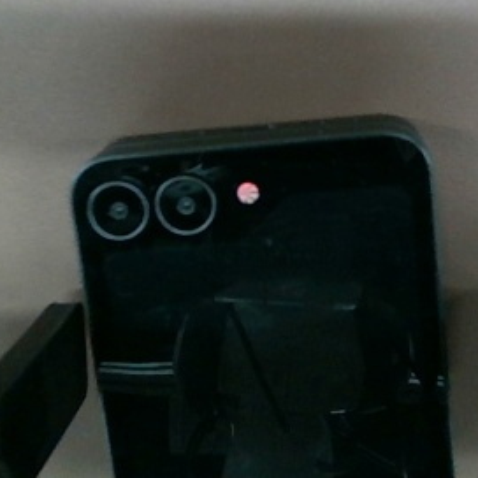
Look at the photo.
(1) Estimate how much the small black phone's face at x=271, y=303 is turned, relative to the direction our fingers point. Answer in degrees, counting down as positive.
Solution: 2
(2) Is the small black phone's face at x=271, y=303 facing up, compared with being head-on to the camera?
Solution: no
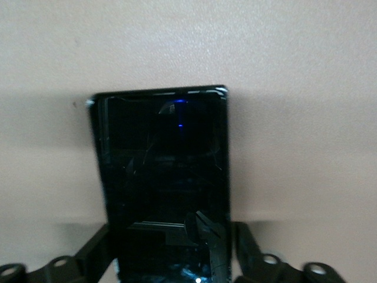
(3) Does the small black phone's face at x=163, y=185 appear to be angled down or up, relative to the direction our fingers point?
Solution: down
